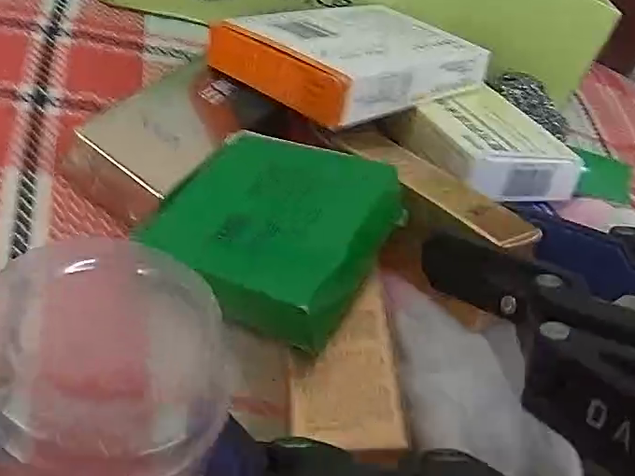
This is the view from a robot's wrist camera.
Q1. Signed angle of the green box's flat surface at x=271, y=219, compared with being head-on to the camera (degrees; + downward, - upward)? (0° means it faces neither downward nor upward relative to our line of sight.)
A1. -48

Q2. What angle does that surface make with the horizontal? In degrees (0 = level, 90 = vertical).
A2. 26 degrees

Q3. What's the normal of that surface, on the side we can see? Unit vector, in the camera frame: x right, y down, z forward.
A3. [-0.03, -0.72, -0.69]

